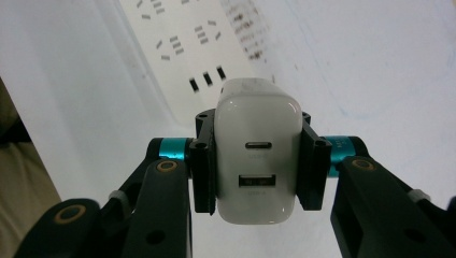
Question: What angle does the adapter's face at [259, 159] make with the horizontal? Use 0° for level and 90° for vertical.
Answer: 20°.

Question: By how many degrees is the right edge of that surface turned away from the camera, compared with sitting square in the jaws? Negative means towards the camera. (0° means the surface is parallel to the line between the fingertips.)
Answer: -1

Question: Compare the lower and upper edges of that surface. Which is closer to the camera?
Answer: Upper.

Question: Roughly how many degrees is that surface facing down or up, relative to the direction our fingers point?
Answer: Up by 3°.

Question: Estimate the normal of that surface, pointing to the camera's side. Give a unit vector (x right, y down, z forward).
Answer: [-0.01, 0.26, -0.96]

